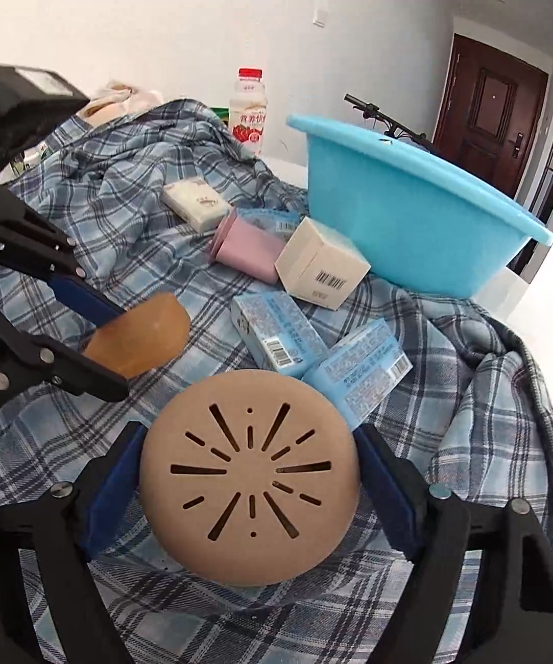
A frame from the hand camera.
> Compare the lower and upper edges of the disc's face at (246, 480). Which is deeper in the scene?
upper
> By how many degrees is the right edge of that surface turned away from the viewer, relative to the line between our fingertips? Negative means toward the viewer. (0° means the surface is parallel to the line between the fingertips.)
1
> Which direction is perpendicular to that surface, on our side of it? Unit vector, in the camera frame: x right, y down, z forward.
x=0.09, y=-0.59, z=-0.81
